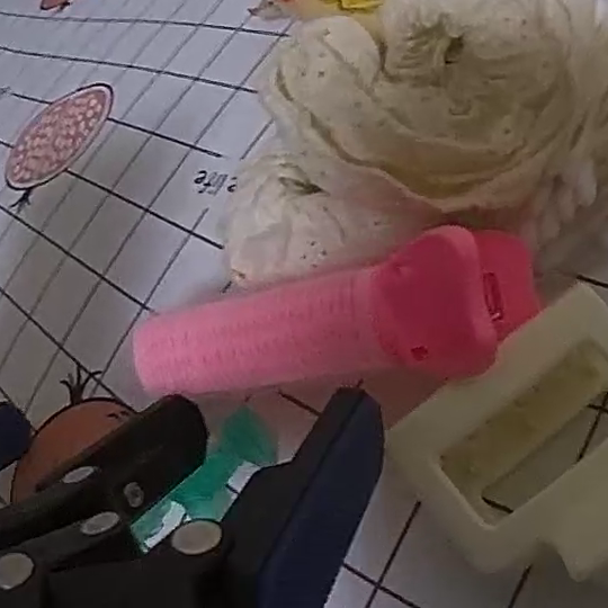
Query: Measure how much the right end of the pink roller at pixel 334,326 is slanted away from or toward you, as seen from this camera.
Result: Toward me by 44°.
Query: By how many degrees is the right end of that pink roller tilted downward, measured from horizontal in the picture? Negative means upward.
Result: -11
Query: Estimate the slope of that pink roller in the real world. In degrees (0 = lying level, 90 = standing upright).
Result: 13°.
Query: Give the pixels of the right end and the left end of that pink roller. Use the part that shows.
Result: 537,286 and 134,361
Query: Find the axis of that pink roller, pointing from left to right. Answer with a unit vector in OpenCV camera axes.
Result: x=0.73, y=-0.16, z=-0.66
